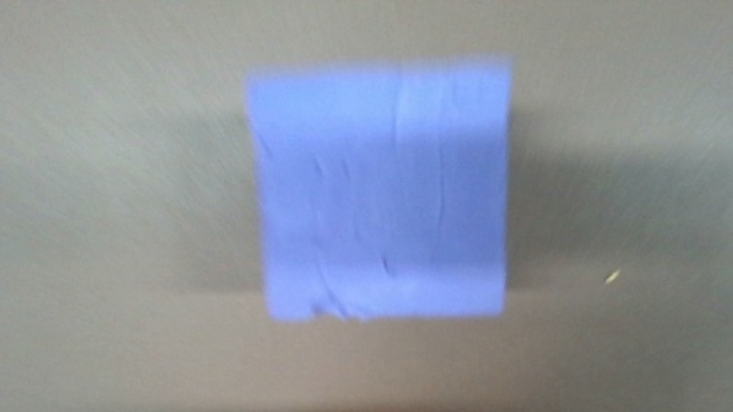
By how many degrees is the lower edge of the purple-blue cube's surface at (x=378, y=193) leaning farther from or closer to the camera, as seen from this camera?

1 deg farther from the camera

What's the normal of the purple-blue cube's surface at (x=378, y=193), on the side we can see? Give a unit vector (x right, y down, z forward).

x=-0.01, y=0.03, z=-1.00

